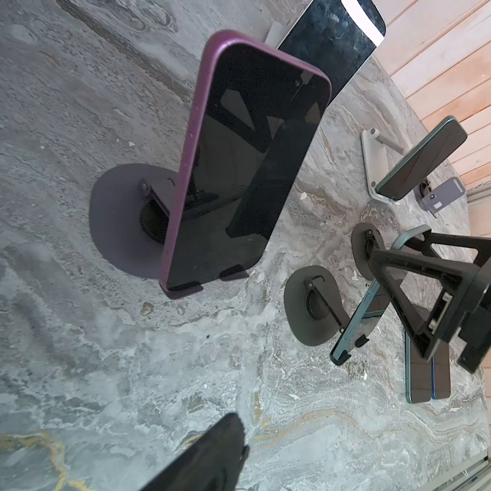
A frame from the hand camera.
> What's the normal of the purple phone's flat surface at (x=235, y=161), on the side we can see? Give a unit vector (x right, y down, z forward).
x=0.54, y=0.67, z=-0.51
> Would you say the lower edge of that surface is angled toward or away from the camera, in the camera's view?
Away from the camera
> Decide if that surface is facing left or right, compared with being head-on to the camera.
Right
